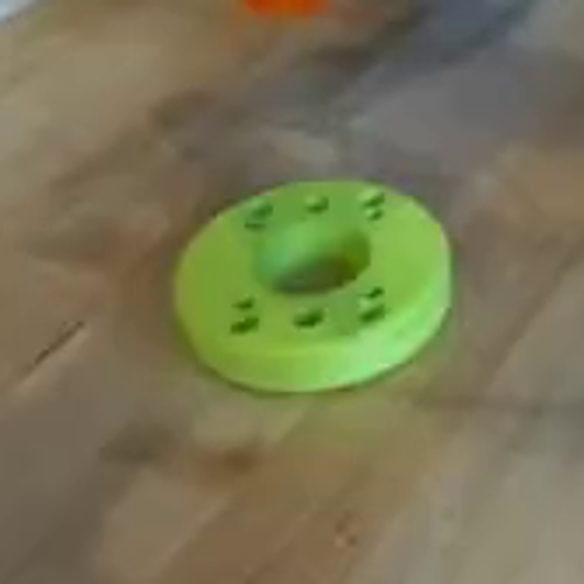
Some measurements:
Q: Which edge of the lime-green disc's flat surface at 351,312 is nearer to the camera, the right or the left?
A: The right edge
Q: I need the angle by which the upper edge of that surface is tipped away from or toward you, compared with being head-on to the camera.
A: Away from me by 47°
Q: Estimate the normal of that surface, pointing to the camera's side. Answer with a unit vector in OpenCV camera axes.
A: [-0.17, -0.74, -0.65]
